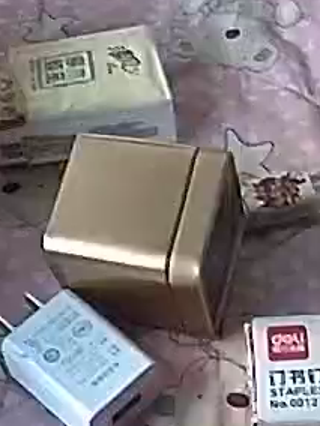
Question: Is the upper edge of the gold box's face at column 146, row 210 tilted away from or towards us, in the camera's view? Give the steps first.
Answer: Normal (right, down, forward): x=-0.17, y=-0.47, z=-0.86
Result: away

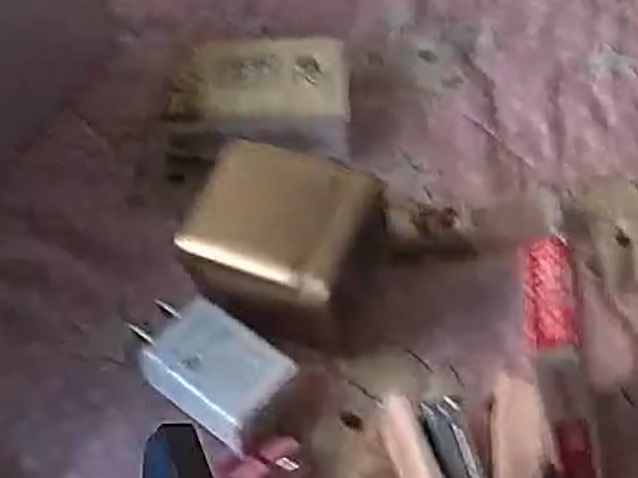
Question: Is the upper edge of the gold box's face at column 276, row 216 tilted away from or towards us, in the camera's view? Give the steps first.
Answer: Normal (right, down, forward): x=-0.19, y=-0.45, z=-0.87
Result: away

